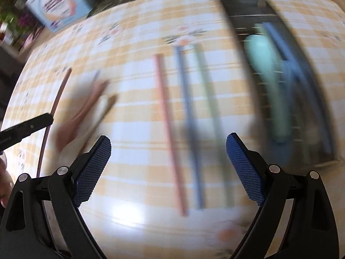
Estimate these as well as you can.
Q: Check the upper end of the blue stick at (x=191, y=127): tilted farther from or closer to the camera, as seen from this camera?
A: farther
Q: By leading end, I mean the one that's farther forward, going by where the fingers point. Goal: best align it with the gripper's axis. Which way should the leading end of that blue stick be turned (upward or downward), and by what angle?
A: turn it 46° down
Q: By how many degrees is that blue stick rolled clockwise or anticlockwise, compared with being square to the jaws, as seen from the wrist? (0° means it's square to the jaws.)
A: 7° anticlockwise
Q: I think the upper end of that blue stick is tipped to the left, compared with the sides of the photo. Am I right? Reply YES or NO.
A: YES
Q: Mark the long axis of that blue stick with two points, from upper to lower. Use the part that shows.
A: (x=177, y=45) and (x=201, y=208)
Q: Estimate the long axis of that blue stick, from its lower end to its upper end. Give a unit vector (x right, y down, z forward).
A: [-0.10, -0.95, 0.30]
